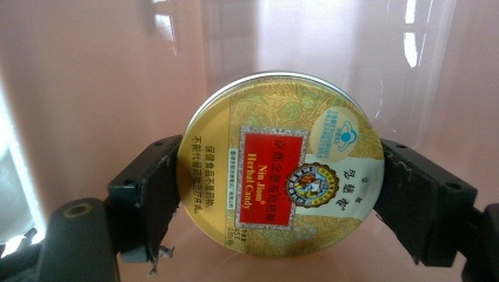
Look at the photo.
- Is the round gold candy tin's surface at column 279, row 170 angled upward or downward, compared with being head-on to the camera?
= Down.
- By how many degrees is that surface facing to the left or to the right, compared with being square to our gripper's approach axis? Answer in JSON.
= {"direction": "left", "degrees": 2}
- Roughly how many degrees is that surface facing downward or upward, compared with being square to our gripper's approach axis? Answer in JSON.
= {"direction": "down", "degrees": 4}
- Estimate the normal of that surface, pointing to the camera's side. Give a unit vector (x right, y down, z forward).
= (-0.04, 0.36, -0.93)
